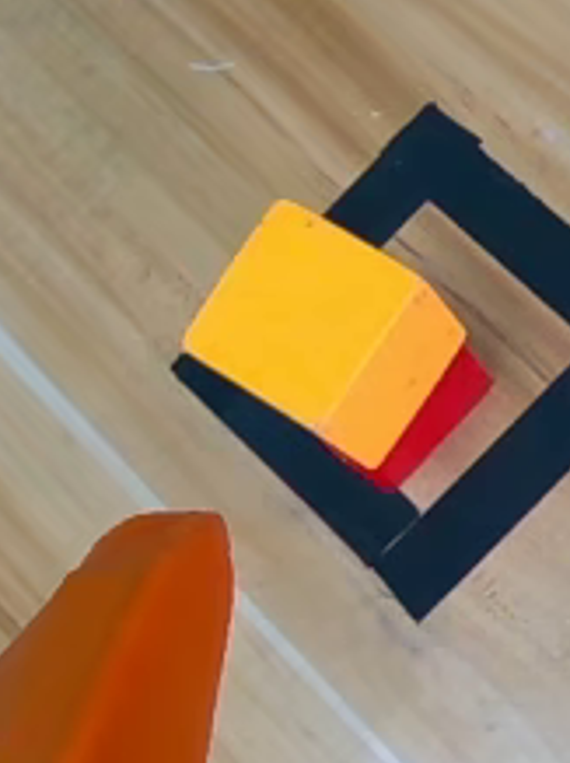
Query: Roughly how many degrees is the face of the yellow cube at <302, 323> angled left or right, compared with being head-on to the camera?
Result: left by 22 degrees
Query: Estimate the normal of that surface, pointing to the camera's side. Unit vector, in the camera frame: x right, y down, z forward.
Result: (-0.38, -0.26, -0.89)
